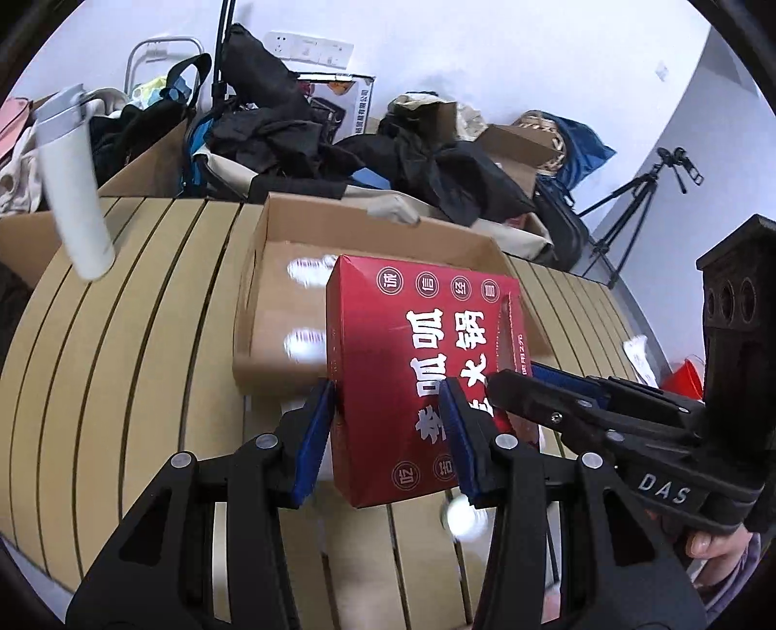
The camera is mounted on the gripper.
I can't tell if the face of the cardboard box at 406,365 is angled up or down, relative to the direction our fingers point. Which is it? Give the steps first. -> Normal (right, down, forward): [0.39, -0.30, -0.87]
Fingers: [-0.02, -0.28, 0.96]
Result: up
